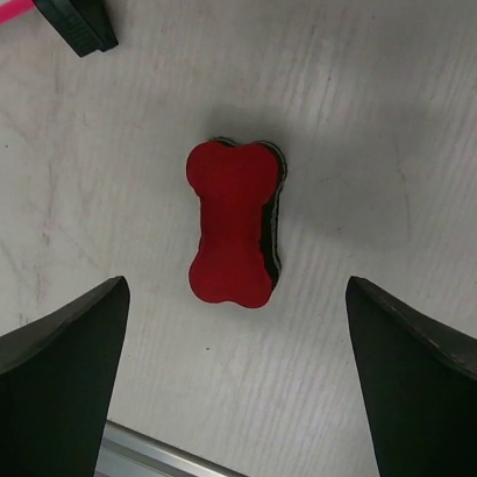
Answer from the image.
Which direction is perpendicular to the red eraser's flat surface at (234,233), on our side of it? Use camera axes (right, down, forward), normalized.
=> [-0.24, 0.33, -0.91]
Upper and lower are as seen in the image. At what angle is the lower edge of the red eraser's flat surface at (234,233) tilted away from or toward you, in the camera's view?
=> 20° away.
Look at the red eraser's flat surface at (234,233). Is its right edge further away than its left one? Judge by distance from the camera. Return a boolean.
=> False
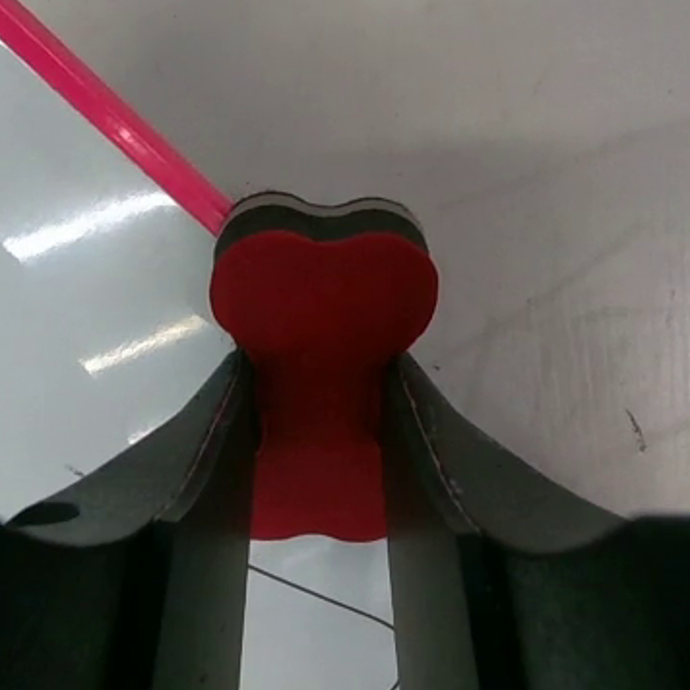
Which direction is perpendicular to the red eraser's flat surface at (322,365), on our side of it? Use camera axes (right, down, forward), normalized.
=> [0.05, 0.51, -0.86]
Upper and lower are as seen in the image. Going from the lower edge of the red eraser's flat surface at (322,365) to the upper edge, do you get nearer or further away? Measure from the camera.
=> Nearer.
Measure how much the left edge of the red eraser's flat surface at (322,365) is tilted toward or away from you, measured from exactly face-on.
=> 2° toward.
